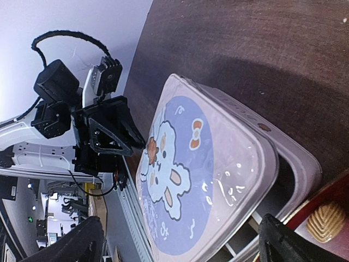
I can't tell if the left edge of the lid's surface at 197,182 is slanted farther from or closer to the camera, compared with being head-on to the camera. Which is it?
Farther.

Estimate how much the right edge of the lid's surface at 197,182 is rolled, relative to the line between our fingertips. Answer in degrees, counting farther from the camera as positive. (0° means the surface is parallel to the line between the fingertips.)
-57

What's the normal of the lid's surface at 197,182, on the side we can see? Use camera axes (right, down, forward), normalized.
x=-0.86, y=-0.16, z=-0.49

